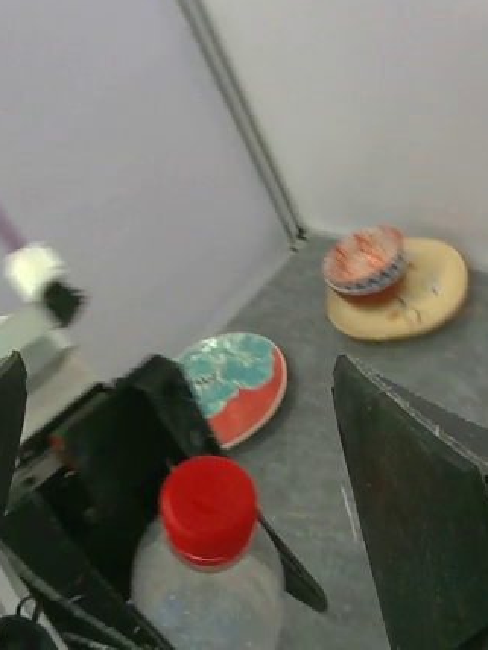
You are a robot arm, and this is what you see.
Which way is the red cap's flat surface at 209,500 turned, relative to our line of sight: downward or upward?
up
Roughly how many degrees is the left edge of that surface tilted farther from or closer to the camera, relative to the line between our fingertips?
farther by 2 deg
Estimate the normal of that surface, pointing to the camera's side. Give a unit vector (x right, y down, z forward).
x=0.03, y=-0.70, z=-0.71
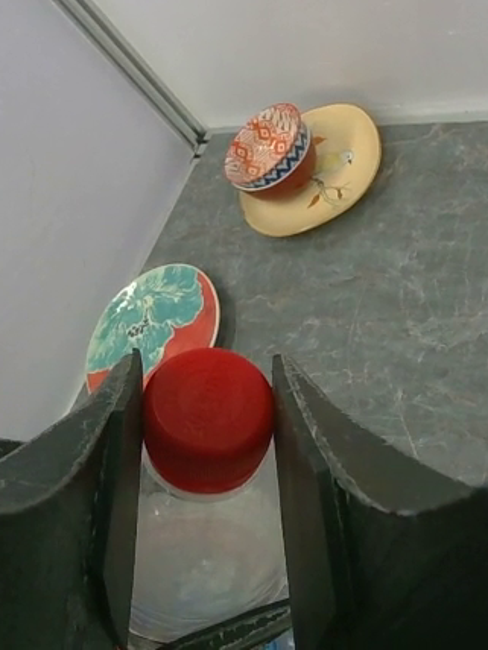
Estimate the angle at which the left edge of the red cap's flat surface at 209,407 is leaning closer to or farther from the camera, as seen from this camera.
closer by 3 deg
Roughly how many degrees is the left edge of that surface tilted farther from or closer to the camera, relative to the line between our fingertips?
closer by 3 deg
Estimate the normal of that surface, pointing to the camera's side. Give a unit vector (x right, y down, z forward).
x=0.09, y=-0.57, z=-0.81
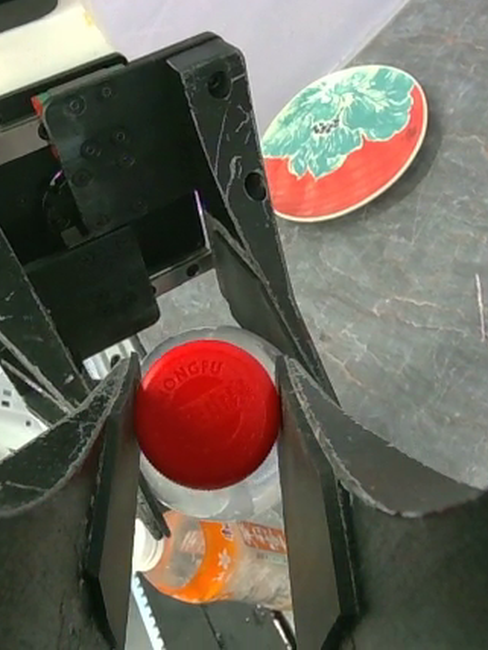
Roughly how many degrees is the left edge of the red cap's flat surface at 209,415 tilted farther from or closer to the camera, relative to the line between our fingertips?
farther by 1 deg
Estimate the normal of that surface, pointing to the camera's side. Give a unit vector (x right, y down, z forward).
x=0.02, y=-0.17, z=-0.99
